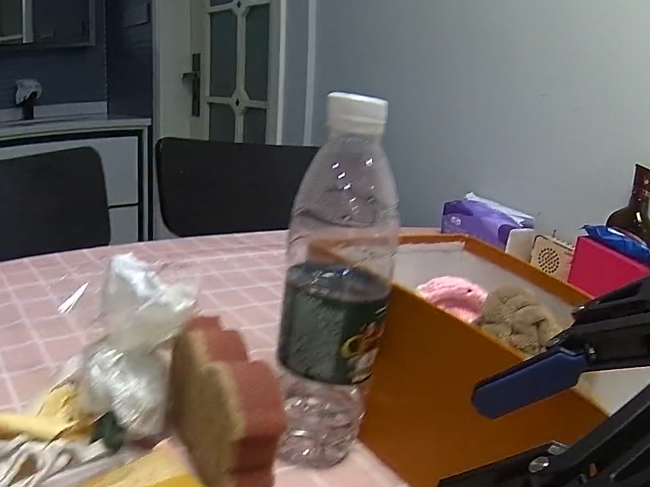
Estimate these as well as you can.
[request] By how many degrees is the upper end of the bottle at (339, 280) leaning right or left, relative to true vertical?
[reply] Left by 3 deg
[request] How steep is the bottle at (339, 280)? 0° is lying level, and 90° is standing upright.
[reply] 83 deg
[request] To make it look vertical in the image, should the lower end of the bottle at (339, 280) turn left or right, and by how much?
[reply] Turn it right by 6 deg
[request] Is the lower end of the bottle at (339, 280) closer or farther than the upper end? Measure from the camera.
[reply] Farther
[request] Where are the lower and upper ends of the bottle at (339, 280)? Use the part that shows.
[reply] (312, 466) and (351, 93)
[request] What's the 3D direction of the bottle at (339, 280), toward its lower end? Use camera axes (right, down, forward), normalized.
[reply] x=-0.10, y=0.98, z=0.15
